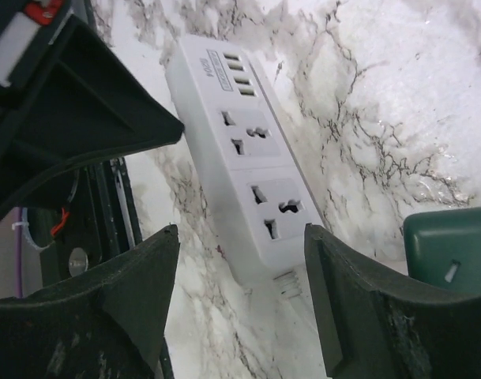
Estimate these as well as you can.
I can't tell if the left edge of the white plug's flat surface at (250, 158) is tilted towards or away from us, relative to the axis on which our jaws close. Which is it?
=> Towards
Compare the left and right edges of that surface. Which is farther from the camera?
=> Right
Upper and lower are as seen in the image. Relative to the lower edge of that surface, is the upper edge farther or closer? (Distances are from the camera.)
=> Farther
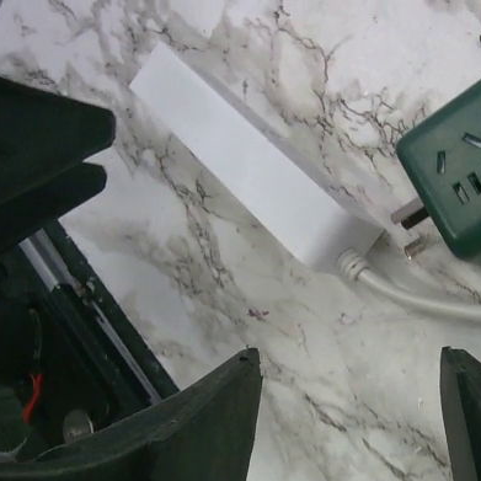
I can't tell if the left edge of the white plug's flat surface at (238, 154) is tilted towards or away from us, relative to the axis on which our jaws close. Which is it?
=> Away
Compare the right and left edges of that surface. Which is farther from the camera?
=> Left
